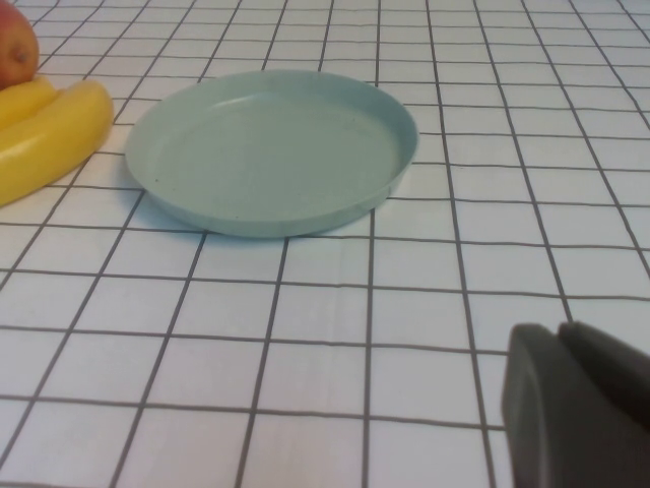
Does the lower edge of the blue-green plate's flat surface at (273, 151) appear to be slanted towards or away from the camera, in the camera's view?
towards
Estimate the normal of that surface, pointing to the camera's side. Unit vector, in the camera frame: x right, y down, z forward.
(-0.01, -0.75, -0.66)
